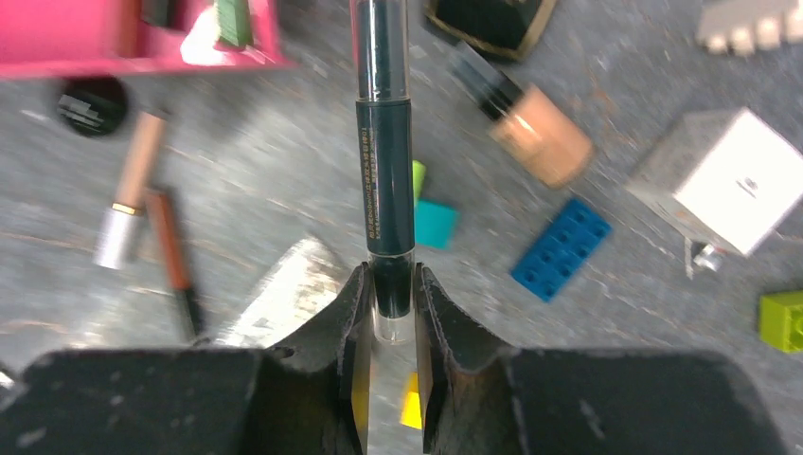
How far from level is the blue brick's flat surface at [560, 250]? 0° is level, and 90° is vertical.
5°.
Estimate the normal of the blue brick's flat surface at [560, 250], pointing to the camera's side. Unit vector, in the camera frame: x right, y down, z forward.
(-0.06, 0.14, -0.99)
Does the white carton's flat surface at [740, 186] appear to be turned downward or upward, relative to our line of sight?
Downward.
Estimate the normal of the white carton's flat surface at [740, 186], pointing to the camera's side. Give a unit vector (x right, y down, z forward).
(0.01, 0.20, -0.98)
